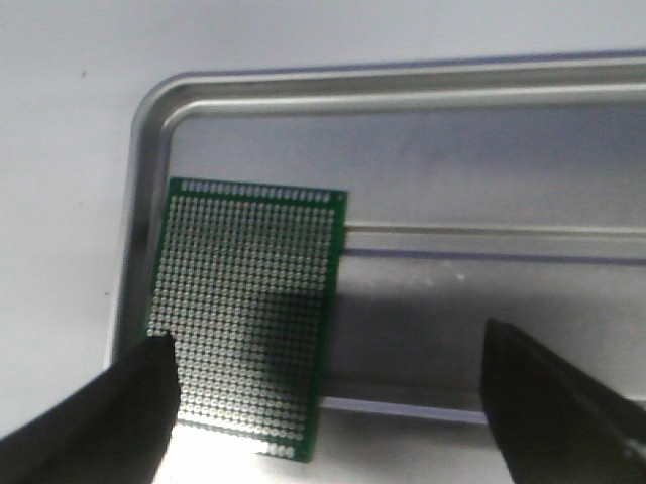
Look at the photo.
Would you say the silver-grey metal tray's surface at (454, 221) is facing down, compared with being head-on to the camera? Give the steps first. Normal (right, down, forward): (-0.19, -0.11, -0.98)
Result: no
